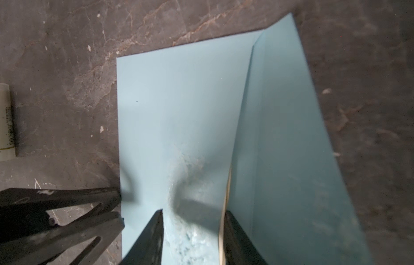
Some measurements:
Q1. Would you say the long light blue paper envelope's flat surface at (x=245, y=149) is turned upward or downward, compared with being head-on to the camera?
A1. Downward

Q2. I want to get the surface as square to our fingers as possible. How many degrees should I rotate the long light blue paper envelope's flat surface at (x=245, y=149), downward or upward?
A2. Turn it downward by 21°

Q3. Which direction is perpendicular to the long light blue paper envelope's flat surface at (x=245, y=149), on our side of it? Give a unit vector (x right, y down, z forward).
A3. x=-0.31, y=0.09, z=-0.95

